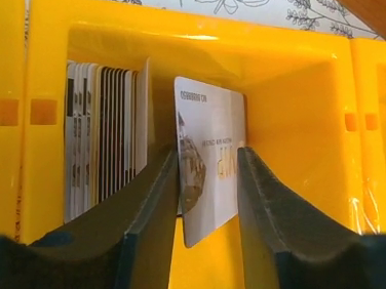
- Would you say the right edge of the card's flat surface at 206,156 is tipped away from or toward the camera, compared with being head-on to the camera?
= Away
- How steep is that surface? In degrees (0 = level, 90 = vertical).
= 40 degrees
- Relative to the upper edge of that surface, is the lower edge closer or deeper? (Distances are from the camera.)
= Closer
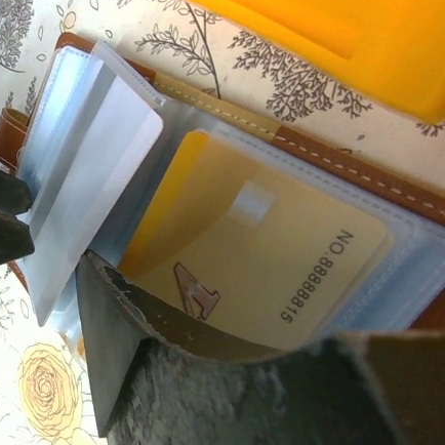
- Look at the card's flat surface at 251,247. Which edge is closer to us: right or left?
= Right
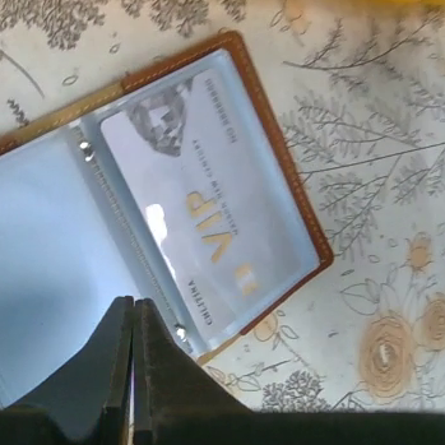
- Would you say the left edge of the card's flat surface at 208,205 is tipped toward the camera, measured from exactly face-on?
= Yes
